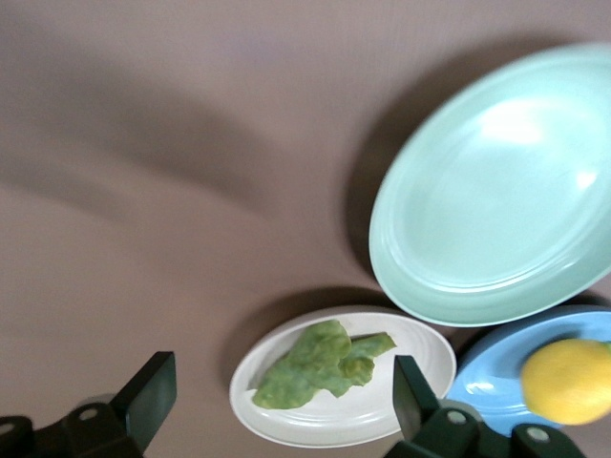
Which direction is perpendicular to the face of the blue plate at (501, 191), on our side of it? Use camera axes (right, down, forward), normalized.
[0.13, 0.53, -0.84]
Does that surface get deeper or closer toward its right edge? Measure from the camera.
Deeper.
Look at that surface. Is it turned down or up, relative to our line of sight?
Down.
